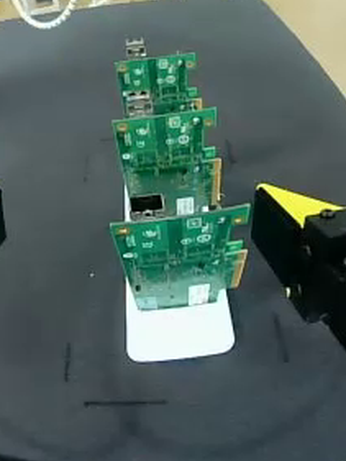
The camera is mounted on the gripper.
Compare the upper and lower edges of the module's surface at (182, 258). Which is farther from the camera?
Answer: Lower
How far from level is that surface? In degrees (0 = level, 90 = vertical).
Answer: 90 deg
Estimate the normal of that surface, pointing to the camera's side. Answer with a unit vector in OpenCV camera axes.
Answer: (0.11, 0.82, -0.56)
